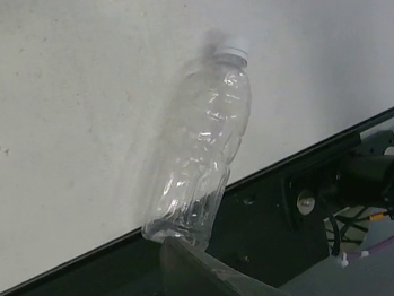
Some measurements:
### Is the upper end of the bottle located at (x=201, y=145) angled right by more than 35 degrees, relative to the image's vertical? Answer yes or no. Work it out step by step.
Ends: upper (x=233, y=36); lower (x=170, y=246)
Result: no

